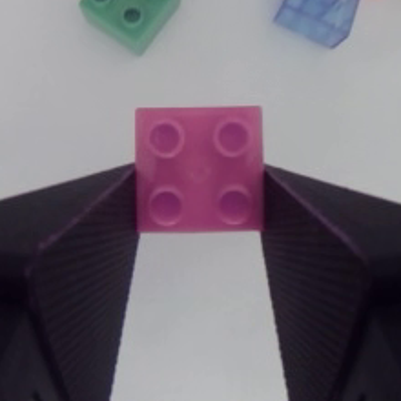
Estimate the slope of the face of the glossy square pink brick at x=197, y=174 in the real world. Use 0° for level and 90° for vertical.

10 degrees

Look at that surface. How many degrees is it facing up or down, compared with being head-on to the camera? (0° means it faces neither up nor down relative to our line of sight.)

Down by 7 degrees

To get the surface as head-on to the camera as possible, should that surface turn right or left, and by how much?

Turn it right by 2 degrees

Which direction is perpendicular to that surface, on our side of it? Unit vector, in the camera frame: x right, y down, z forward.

x=-0.03, y=0.19, z=-0.98

